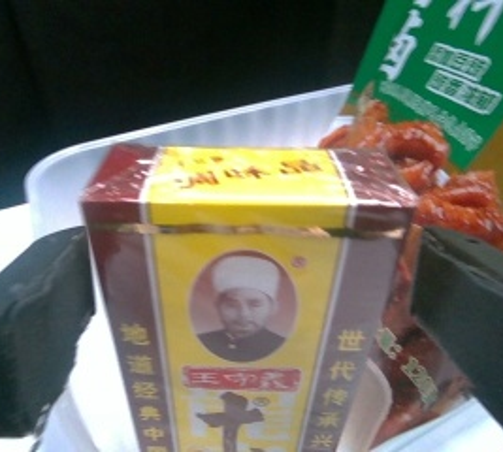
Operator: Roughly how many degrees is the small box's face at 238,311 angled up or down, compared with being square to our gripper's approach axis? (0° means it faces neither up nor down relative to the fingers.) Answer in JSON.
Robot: {"direction": "down", "degrees": 17}
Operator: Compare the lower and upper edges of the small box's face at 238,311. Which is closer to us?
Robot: upper
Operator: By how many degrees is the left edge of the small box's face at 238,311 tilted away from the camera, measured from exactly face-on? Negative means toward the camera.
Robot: 0
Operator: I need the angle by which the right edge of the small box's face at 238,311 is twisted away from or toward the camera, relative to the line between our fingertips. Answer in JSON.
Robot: {"direction": "toward", "degrees": 2}
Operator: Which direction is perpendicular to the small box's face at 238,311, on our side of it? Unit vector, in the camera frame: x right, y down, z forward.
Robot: x=0.03, y=0.57, z=-0.82
